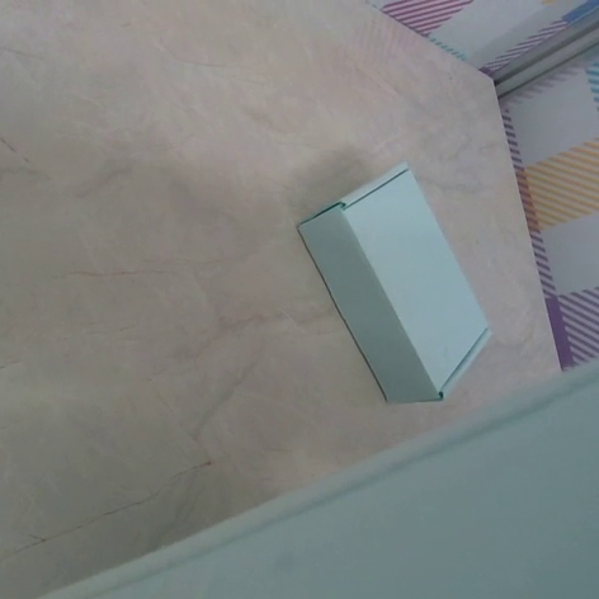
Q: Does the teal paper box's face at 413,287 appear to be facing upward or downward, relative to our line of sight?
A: Upward
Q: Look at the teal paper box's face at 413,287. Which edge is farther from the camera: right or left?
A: The right edge
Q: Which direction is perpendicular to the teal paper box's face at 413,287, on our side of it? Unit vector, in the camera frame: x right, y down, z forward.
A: [0.69, -0.24, -0.68]
